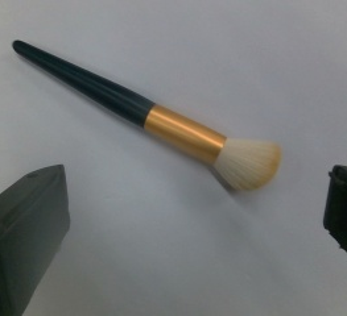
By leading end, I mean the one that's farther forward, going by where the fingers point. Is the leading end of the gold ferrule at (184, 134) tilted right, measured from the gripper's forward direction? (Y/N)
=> N
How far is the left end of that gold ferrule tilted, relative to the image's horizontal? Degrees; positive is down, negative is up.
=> -28
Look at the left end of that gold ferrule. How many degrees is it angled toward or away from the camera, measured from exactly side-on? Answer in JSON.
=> {"direction": "away", "degrees": 8}
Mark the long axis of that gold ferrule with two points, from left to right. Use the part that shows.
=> (148, 115) and (219, 153)
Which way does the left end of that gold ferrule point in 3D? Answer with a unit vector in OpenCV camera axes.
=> x=-0.87, y=-0.48, z=0.12
